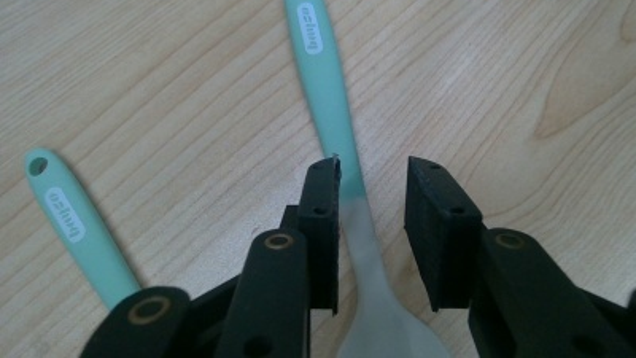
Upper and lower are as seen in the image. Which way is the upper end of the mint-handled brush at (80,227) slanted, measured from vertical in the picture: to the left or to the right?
To the left.

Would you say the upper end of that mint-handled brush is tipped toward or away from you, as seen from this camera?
Away from me.

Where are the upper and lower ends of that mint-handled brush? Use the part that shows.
(32,150) and (125,299)

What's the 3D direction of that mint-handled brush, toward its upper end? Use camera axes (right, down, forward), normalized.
[-0.62, -0.75, 0.21]

